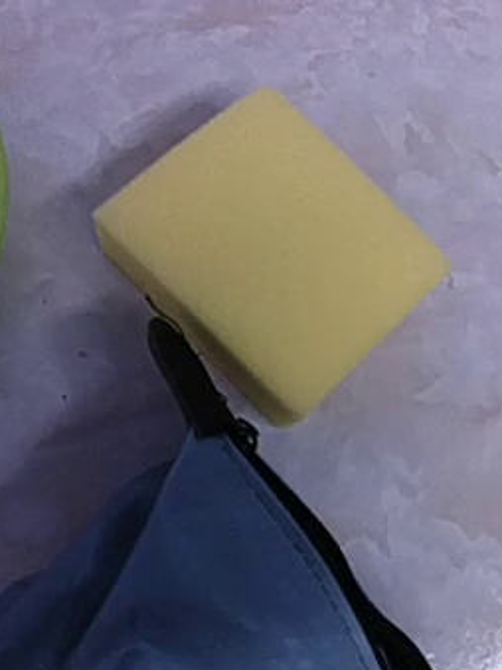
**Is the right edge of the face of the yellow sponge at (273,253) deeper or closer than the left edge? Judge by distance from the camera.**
deeper

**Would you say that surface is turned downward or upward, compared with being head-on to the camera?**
up

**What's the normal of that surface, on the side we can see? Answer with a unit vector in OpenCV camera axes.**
x=0.12, y=-0.24, z=-0.96

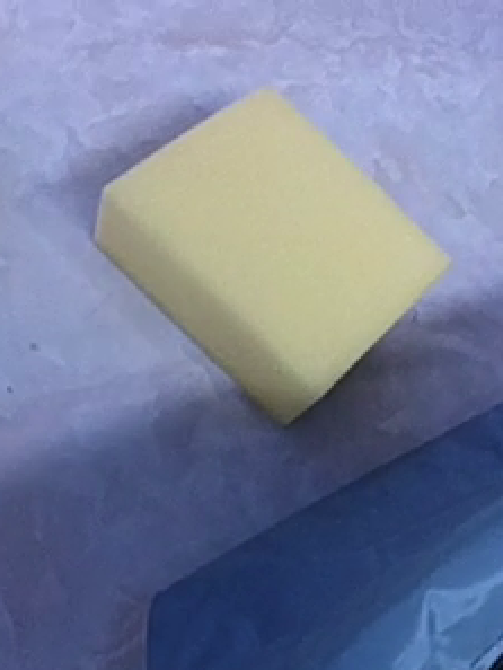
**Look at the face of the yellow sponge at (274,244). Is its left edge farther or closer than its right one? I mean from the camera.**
closer

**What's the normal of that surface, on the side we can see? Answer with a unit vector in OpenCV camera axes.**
x=0.29, y=-0.39, z=-0.87

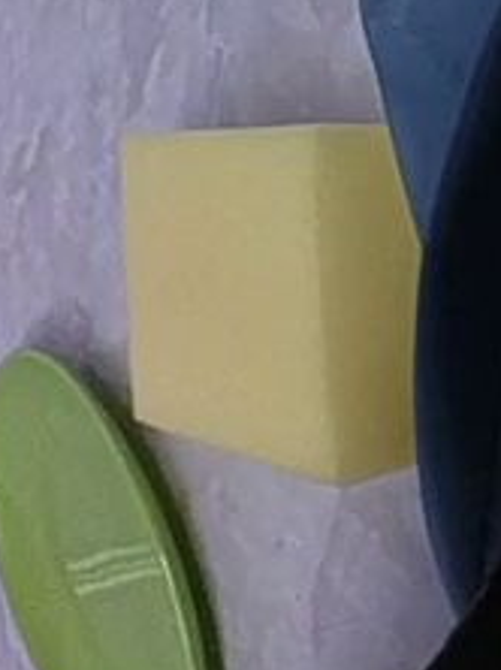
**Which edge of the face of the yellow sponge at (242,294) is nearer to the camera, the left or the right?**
right

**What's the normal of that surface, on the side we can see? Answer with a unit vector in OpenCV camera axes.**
x=-0.83, y=0.12, z=-0.55

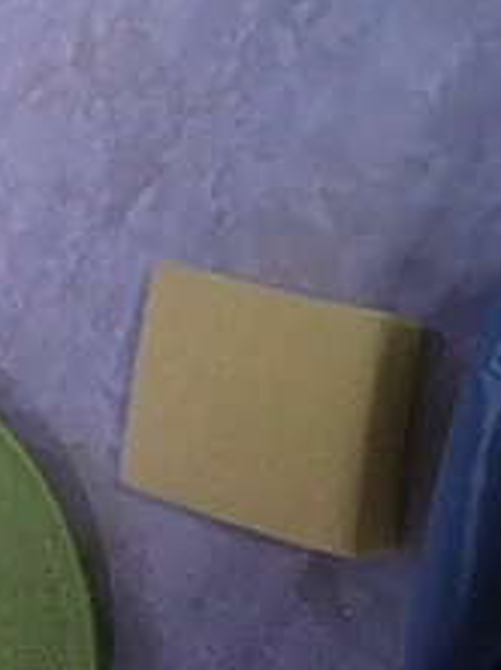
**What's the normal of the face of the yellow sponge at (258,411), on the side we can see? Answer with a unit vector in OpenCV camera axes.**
x=-0.54, y=-0.13, z=-0.83

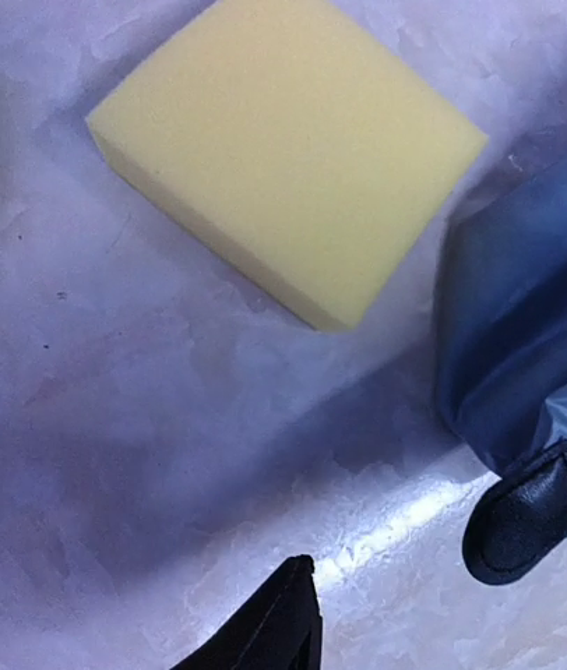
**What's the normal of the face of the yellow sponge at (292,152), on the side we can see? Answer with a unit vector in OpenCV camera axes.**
x=0.15, y=-0.05, z=-0.99

